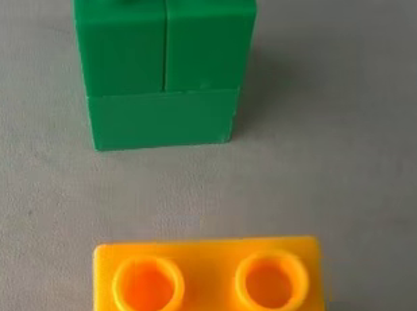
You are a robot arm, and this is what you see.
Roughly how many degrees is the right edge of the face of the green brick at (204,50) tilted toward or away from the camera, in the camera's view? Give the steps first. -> Normal (right, down, forward): x=0.10, y=0.66, z=-0.75
Result: away by 7 degrees
